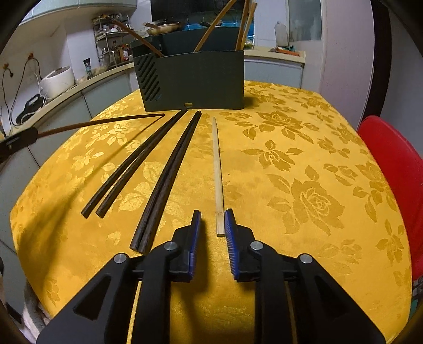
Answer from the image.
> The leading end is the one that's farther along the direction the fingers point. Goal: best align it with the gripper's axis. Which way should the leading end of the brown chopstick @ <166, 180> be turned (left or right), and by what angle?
Turn it 10° left
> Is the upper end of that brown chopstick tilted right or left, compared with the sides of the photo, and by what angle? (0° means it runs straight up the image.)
24° right
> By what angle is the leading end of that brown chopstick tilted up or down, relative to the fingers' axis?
31° up
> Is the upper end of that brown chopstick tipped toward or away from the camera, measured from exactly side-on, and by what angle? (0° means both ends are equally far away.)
49° away
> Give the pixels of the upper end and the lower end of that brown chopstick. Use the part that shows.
<200, 111> and <138, 252>
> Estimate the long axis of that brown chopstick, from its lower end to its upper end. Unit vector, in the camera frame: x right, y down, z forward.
[0.14, -0.69, 0.71]
